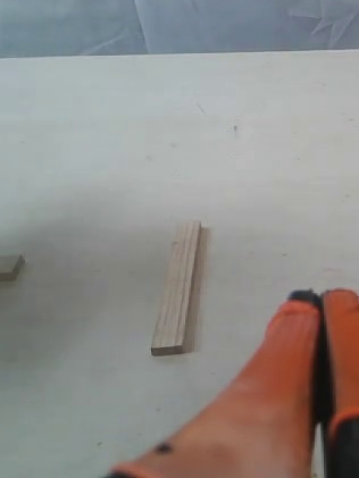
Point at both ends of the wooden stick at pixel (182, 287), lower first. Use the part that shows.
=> (170, 357) and (194, 221)
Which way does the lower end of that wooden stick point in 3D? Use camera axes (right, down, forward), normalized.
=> x=-0.11, y=0.65, z=-0.75
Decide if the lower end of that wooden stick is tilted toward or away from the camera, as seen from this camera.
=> Toward the camera.
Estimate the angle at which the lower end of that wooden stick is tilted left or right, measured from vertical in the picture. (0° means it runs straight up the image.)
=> 10 degrees left.
